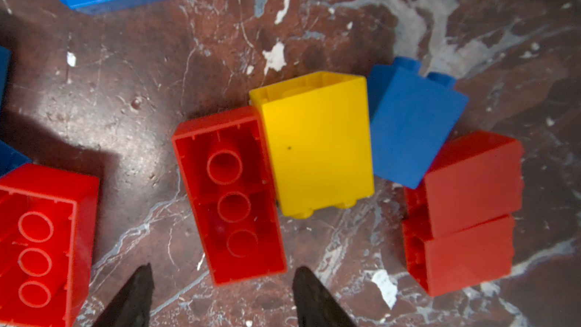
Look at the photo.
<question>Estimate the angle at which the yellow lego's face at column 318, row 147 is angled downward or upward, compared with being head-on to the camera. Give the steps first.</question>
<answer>Normal (right, down, forward): x=0.26, y=0.38, z=-0.89
Result: 21 degrees down</answer>
